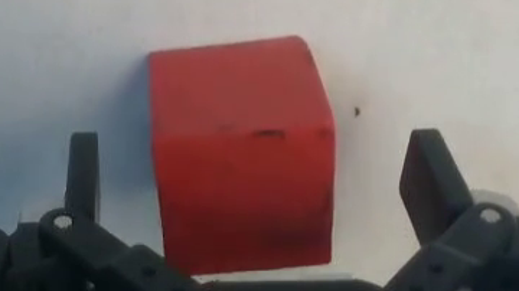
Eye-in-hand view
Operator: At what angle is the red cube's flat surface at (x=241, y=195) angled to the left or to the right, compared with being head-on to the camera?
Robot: 5° to the right
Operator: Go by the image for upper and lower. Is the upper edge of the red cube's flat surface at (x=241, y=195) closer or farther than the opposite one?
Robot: closer
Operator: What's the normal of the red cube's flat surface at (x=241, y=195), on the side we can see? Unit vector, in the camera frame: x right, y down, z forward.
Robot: [0.09, 0.53, -0.84]
